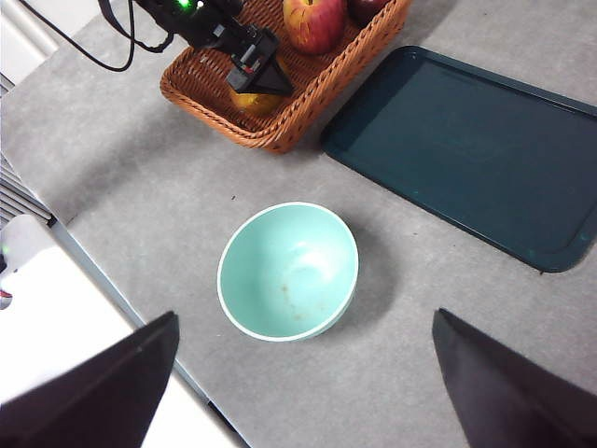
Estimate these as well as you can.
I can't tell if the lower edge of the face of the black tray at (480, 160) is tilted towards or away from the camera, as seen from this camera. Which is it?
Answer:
towards
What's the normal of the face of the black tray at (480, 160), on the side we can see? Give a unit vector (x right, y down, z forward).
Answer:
(-0.29, -0.45, -0.84)
